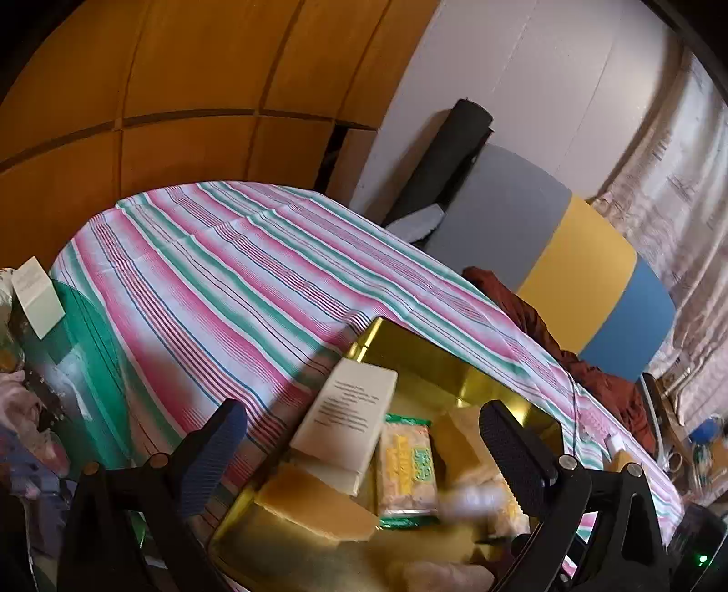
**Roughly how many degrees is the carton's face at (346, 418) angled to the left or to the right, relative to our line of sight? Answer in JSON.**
{"direction": "right", "degrees": 2}

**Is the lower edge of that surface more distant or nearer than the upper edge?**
nearer

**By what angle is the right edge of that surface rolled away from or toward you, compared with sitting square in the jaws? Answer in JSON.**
{"direction": "away", "degrees": 3}

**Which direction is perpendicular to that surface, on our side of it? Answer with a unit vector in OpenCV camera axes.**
x=0.07, y=-0.85, z=-0.51

